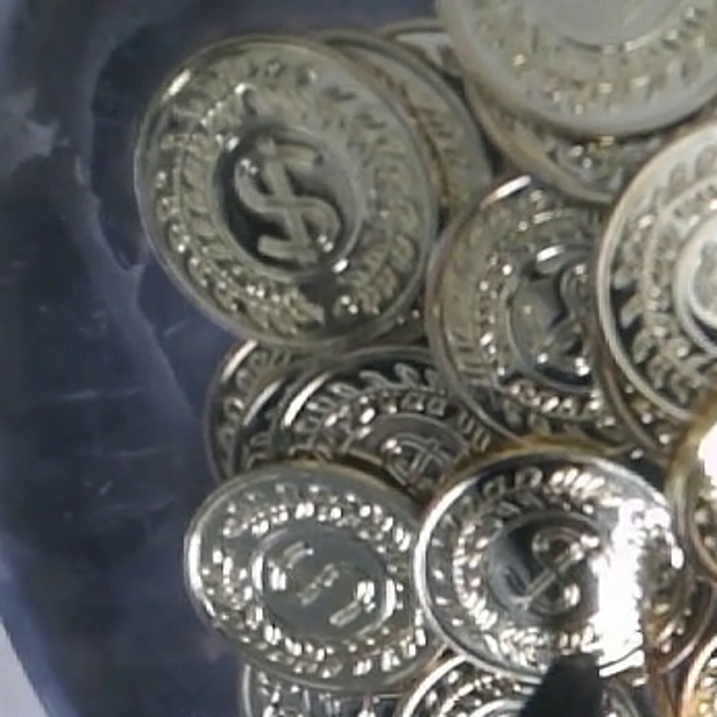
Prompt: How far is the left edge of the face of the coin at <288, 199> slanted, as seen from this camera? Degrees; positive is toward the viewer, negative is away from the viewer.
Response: -24

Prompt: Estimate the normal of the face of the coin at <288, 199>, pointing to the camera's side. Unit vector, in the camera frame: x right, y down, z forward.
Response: (-0.35, 0.21, -0.91)

